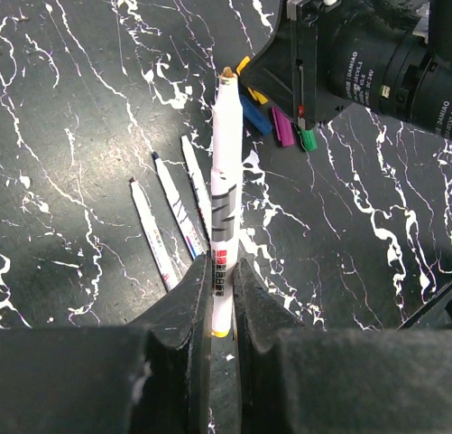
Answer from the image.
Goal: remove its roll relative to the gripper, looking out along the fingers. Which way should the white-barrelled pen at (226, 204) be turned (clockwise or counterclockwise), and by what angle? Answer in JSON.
{"turn": "CCW", "degrees": 2}
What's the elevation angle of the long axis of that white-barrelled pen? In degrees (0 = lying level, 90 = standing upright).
33°.
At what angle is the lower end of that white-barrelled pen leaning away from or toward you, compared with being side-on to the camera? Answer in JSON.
{"direction": "away", "degrees": 38}
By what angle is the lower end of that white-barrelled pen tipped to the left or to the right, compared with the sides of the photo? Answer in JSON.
{"direction": "left", "degrees": 2}
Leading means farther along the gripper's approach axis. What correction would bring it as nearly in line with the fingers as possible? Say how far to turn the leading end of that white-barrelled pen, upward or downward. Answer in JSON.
{"turn": "down", "degrees": 75}
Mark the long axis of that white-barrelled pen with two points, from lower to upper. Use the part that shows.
(221, 336) and (230, 68)
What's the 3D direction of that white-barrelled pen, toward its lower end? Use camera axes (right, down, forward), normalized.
x=-0.03, y=0.82, z=0.57
